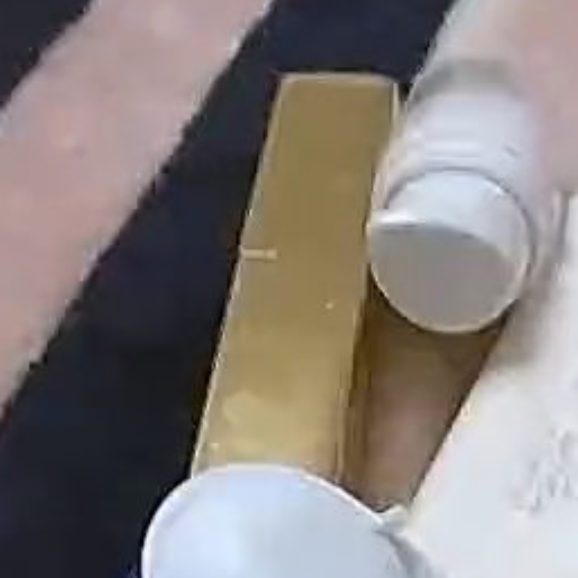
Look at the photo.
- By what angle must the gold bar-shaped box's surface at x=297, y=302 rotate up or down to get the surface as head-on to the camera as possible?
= Turn it 44 degrees down
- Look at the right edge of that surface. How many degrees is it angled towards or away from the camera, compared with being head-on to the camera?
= 9 degrees towards
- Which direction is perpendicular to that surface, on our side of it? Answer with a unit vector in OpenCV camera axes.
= [-0.12, -0.70, -0.71]
